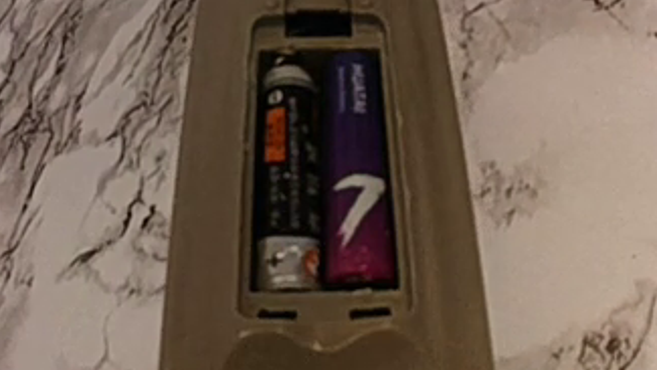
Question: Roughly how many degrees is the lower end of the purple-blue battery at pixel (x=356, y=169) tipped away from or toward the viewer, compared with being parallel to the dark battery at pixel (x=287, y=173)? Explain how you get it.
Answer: Ends: lower (x=360, y=287); upper (x=352, y=52)
Axis, upper to lower (right, down, forward): x=0.00, y=0.87, z=-0.49
Other ends: lower (x=288, y=290); upper (x=287, y=57)
Other axis, upper to lower: x=0.04, y=0.87, z=-0.49
Result: 0°.

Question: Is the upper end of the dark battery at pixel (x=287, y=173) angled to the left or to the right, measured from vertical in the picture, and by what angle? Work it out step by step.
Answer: Ends: upper (x=287, y=57); lower (x=288, y=290)
Result: 0°.

